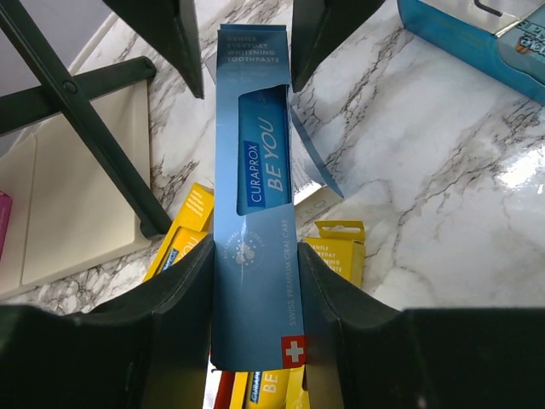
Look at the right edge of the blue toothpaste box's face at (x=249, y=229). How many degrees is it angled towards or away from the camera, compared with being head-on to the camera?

1 degree away

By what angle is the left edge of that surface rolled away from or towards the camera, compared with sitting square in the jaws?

5 degrees towards

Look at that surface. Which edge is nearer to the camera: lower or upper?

Lower

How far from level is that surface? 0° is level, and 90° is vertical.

35 degrees

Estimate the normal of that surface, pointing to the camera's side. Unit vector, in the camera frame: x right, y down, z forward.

(0.07, -0.34, -0.94)

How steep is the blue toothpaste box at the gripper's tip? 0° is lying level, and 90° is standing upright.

5 degrees

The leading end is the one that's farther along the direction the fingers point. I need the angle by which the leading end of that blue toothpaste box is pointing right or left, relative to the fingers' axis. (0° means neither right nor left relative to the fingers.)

1 degree left

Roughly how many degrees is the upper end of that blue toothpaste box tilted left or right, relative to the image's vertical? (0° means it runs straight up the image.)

0 degrees

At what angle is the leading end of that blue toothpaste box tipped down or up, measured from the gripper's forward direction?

20 degrees up

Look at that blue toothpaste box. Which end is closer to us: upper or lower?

Lower

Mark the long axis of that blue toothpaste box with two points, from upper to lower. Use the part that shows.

(x=254, y=25) and (x=256, y=371)

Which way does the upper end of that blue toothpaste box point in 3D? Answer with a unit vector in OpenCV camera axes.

(-0.02, -0.94, 0.35)

